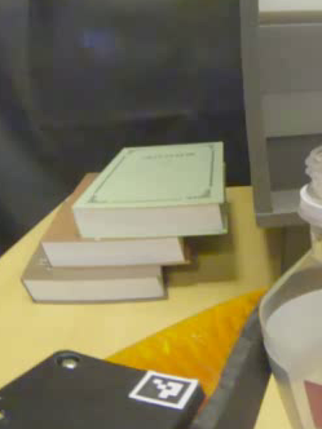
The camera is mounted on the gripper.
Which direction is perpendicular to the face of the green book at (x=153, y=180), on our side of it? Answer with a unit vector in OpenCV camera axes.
x=-0.15, y=-0.89, z=-0.43
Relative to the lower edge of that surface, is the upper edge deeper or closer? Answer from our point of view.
Deeper.
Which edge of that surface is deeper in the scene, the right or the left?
Left.
